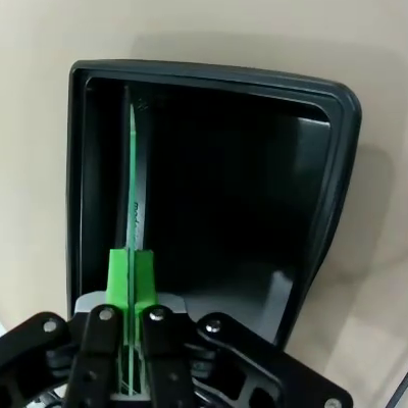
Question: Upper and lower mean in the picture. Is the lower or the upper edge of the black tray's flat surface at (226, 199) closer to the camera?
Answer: the upper edge

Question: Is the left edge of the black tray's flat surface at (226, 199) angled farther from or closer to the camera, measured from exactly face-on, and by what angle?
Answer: farther from the camera by 35°

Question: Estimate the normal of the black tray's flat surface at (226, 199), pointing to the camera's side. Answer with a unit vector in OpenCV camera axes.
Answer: (-0.61, 0.22, -0.76)

